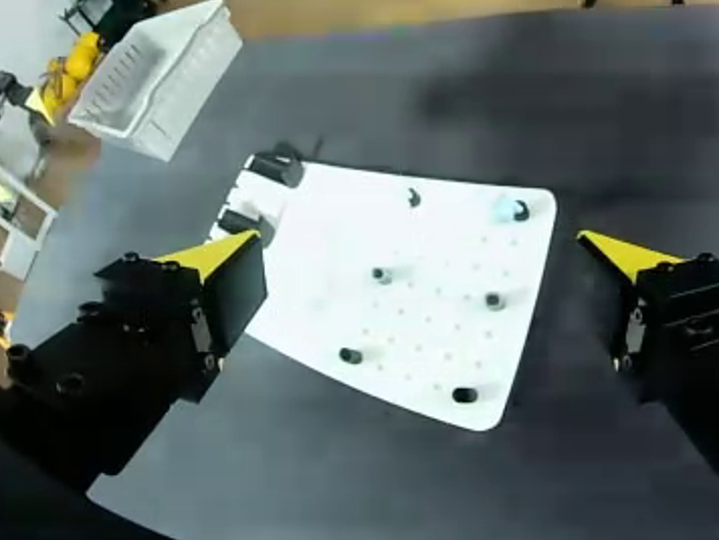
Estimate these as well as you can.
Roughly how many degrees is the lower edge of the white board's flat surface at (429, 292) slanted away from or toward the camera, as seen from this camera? 16° toward
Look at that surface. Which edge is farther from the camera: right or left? left
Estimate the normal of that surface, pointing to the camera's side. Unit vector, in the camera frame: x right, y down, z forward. (-0.50, -0.32, -0.81)
